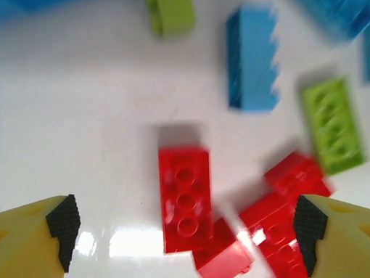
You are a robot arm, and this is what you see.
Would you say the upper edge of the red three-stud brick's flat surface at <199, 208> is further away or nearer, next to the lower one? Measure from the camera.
nearer

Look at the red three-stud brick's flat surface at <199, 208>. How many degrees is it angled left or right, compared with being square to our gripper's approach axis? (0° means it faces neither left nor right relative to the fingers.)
10 degrees right

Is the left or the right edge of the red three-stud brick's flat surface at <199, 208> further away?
the right edge

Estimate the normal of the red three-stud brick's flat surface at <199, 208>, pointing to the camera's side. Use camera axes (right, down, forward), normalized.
[0.17, 0.15, -0.97]

